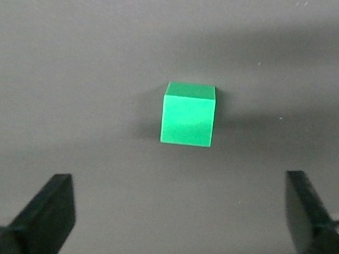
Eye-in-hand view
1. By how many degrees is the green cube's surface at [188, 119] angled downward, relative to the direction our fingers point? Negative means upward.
5
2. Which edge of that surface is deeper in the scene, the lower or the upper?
lower
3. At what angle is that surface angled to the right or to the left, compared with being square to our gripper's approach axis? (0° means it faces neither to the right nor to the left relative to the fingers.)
left by 6°
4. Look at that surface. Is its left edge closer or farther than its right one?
farther
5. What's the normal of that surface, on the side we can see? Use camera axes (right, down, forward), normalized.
[-0.20, 0.35, -0.92]
